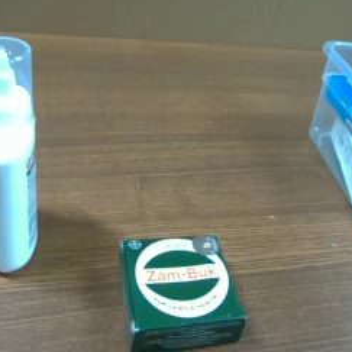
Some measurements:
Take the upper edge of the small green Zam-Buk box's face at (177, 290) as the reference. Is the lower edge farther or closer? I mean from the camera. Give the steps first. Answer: Normal (right, down, forward): x=0.15, y=-0.74, z=-0.65
Result: closer
